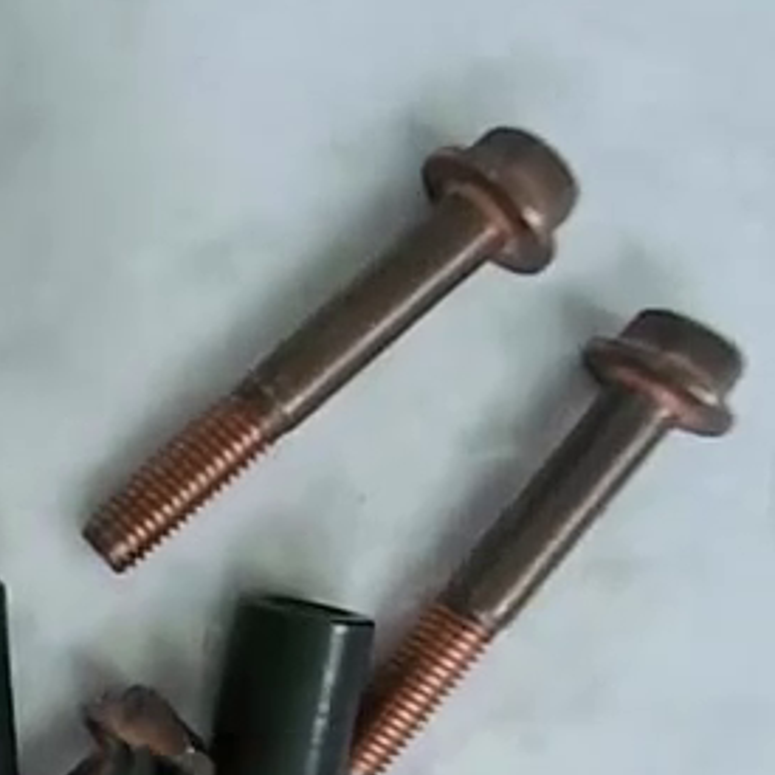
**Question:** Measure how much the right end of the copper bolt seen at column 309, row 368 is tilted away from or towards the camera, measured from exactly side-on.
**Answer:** Away by 14 degrees.

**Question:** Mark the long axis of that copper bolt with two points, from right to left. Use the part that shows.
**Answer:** column 553, row 150 and column 99, row 554

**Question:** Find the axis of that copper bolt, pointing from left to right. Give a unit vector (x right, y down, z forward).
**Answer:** (0.71, -0.66, 0.26)

